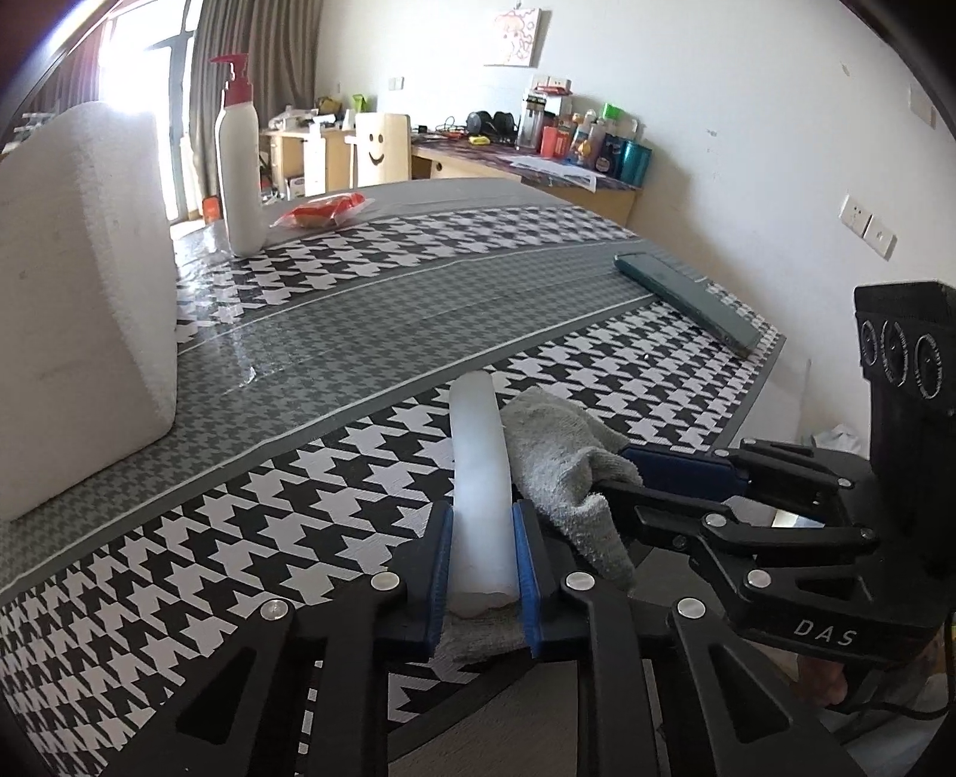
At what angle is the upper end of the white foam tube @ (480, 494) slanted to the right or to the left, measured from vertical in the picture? 5° left
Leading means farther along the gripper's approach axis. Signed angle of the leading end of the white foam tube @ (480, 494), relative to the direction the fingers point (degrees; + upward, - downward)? 26
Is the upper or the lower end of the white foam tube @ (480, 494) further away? upper
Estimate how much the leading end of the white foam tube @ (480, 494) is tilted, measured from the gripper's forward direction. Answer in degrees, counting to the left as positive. 4
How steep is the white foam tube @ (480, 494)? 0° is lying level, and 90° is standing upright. 8°
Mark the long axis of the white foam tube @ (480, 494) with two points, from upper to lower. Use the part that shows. (470, 371) and (490, 615)
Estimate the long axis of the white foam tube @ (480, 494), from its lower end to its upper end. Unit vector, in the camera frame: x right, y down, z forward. x=-0.06, y=-0.60, z=0.80
